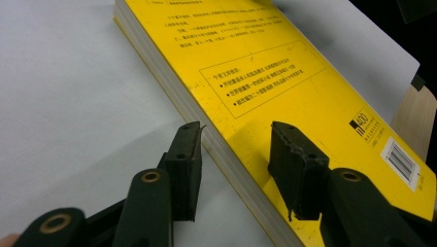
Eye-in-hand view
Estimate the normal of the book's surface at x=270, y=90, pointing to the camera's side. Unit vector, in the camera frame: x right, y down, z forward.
(0.40, -0.46, -0.79)
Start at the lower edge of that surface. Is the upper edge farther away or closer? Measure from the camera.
farther away
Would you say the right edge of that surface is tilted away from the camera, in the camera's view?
yes
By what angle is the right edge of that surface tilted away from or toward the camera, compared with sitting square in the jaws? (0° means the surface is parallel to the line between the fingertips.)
24° away
